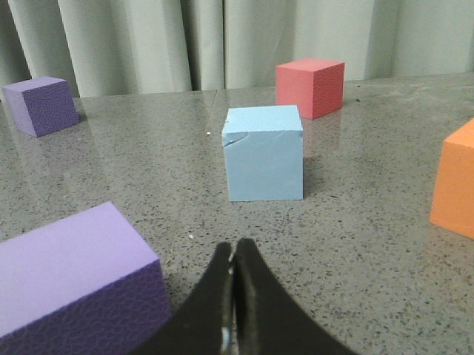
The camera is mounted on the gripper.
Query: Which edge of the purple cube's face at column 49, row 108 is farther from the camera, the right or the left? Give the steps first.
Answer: Normal (right, down, forward): [0.80, 0.21, -0.57]
Result: Right.
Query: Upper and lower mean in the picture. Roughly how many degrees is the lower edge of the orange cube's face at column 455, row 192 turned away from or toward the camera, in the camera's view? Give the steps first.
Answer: Normal (right, down, forward): [-0.75, 0.33, -0.58]
Result: Away by 23 degrees.
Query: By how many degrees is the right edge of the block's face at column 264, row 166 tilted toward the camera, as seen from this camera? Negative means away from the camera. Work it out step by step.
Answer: Normal (right, down, forward): [-0.07, 0.45, -0.89]
Result: 0
